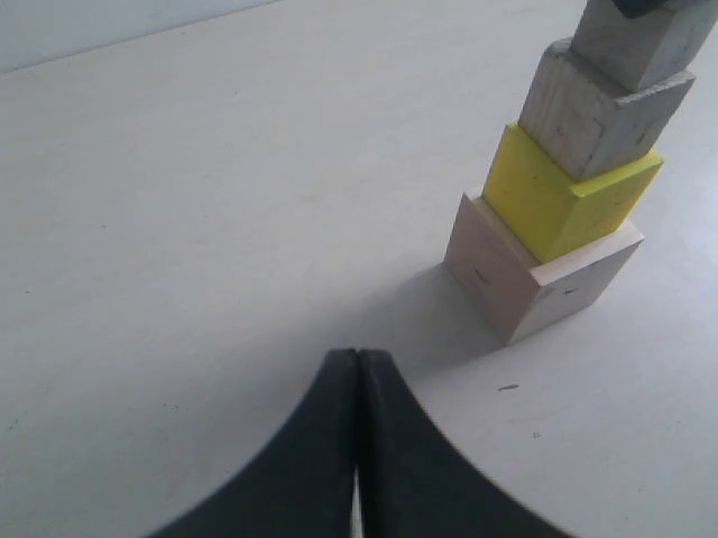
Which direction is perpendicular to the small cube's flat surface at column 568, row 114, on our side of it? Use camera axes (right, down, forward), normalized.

x=-0.87, y=0.38, z=-0.33

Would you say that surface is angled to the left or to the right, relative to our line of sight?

Left.

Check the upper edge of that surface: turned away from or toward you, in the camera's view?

Toward.

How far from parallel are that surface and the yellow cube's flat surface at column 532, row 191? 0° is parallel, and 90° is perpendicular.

1°.

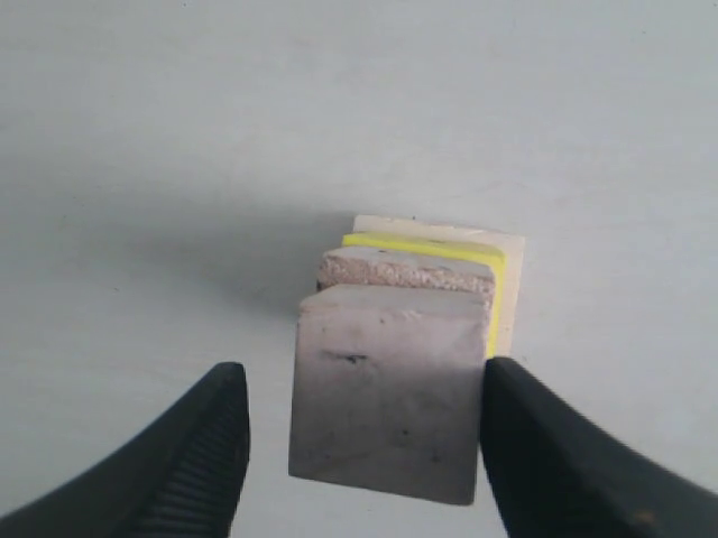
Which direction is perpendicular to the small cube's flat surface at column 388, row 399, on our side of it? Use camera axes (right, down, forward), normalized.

x=-0.21, y=0.09, z=-0.97

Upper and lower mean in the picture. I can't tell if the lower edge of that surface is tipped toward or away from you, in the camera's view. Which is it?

Away.

